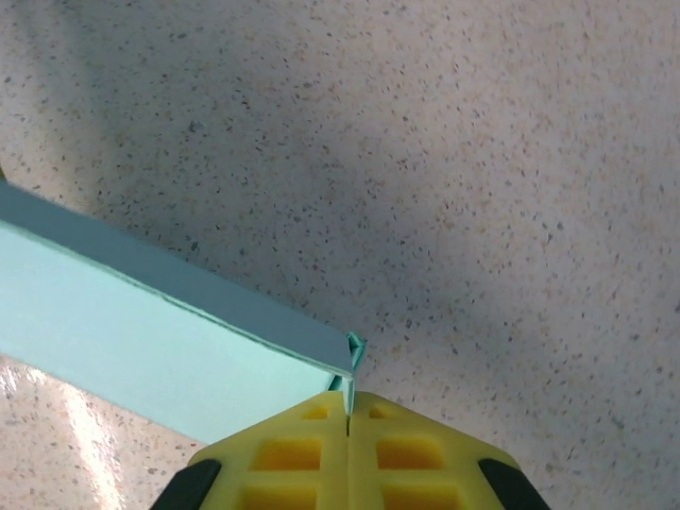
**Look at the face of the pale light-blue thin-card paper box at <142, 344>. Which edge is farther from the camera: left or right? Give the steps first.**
Normal (right, down, forward): [-0.07, 0.32, -0.95]
Result: left

